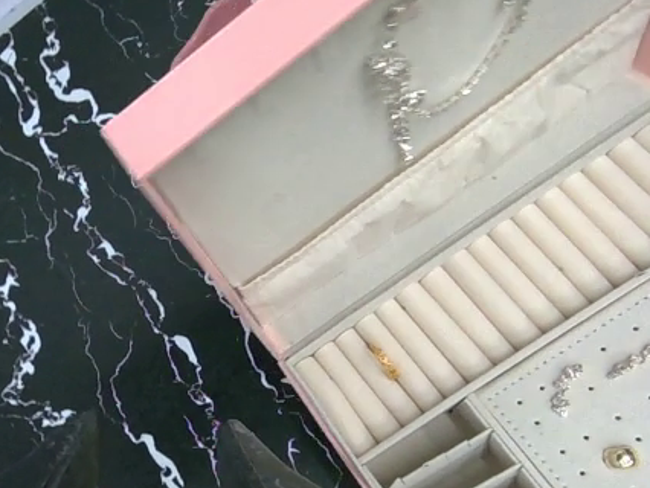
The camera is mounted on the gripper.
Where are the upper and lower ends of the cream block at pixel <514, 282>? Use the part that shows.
<476, 241> and <555, 325>
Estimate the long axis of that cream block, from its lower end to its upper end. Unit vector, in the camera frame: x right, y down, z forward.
x=-0.60, y=-0.73, z=0.32
